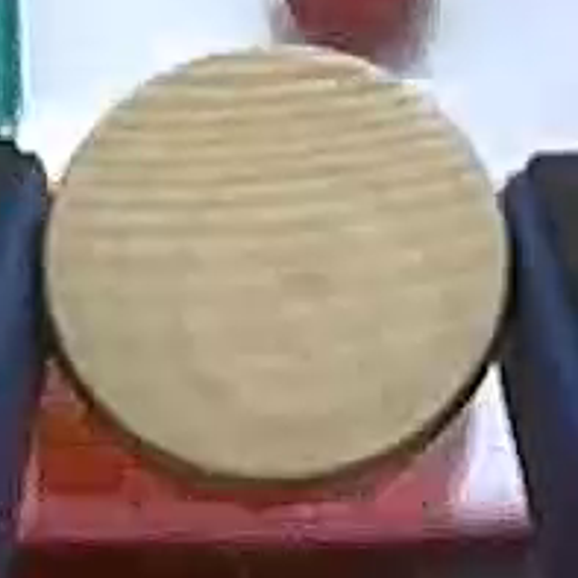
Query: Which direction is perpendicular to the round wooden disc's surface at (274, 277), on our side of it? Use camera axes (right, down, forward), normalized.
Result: x=0.01, y=-0.27, z=-0.96
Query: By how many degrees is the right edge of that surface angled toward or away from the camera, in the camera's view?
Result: 0 deg
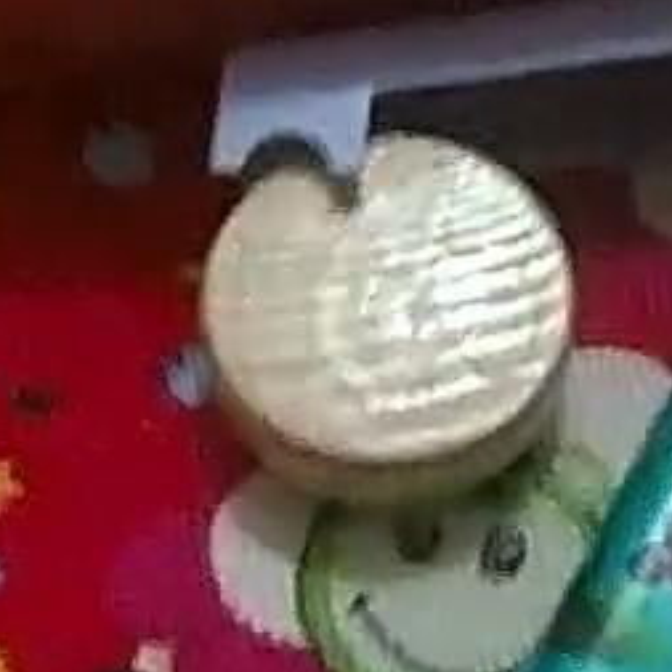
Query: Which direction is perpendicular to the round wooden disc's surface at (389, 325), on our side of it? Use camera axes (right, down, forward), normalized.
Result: x=-0.02, y=-0.41, z=-0.91
